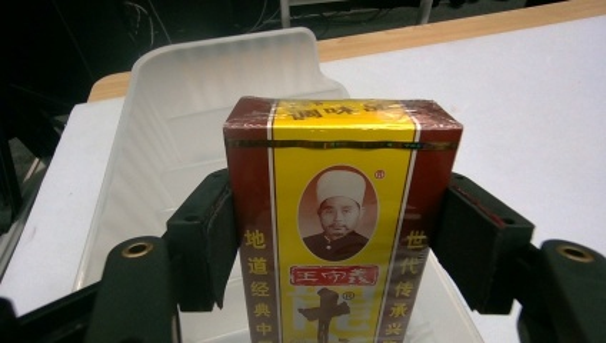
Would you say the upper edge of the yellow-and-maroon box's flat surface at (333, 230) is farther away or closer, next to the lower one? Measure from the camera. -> closer
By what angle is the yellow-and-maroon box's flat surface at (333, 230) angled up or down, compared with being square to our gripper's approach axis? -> 7 deg down
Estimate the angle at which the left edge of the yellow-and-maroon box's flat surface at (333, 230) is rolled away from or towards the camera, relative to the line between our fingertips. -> 1 deg towards
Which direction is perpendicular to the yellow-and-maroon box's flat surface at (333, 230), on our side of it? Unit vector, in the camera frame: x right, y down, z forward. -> [0.01, 0.42, -0.91]
